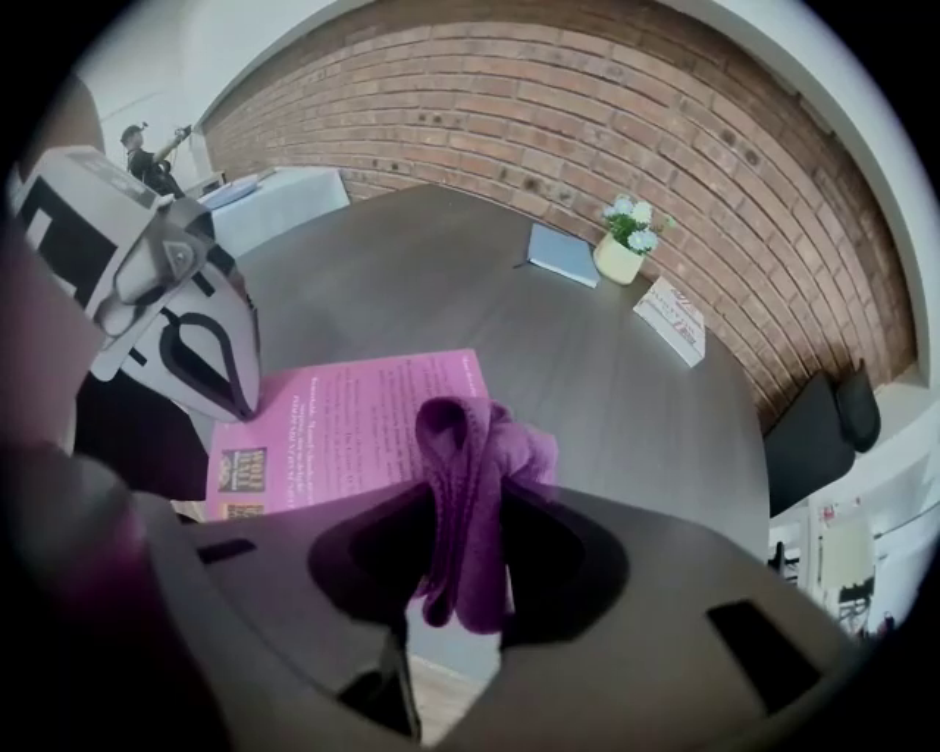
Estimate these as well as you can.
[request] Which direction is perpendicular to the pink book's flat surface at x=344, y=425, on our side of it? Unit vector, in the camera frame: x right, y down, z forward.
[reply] (0.18, -0.51, -0.84)
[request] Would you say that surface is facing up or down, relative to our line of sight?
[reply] Up.
